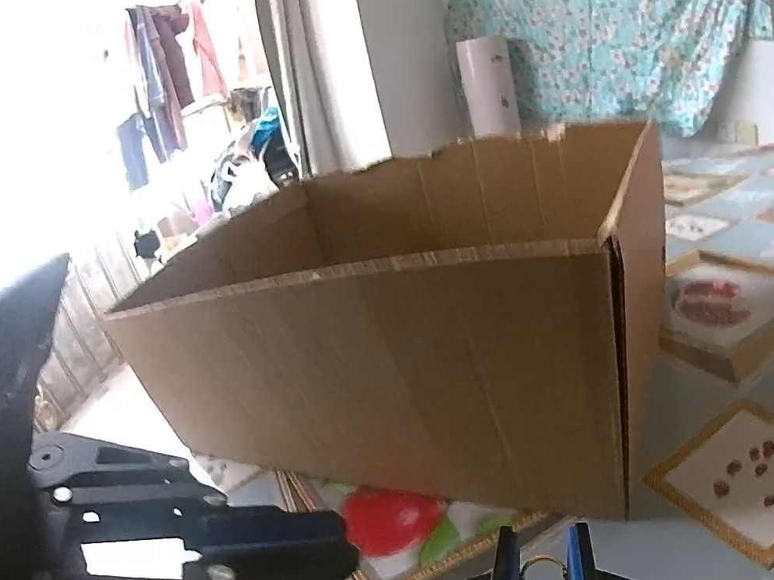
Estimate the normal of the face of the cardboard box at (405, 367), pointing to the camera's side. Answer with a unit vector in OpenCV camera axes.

(-0.47, 0.52, -0.72)

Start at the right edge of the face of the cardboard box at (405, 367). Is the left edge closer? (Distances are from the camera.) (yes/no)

No

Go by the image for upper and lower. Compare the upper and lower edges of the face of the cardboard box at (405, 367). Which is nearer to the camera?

Upper

